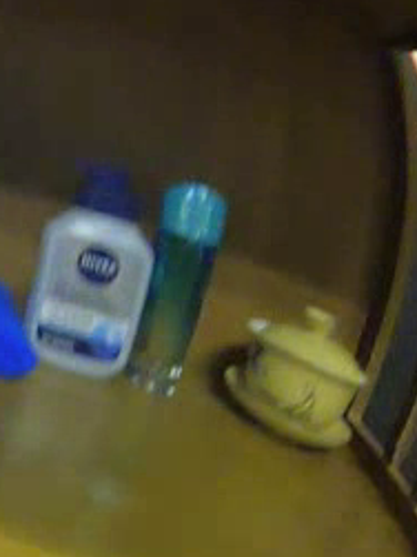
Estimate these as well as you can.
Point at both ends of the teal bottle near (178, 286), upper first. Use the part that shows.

(194, 180) and (150, 393)

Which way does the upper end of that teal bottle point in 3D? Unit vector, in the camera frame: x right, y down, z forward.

(0.28, -0.95, -0.15)

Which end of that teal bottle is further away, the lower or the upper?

Lower

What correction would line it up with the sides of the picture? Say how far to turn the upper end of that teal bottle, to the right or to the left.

Turn it left by 12°

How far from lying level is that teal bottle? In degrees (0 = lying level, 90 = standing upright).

86°

